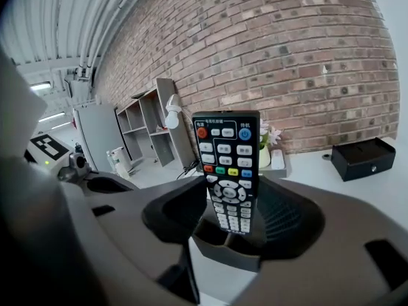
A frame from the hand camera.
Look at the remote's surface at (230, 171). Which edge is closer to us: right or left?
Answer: right
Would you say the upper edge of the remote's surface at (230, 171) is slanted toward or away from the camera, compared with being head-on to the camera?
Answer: toward
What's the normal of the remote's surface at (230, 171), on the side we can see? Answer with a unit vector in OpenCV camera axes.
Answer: (-0.45, 0.50, -0.74)
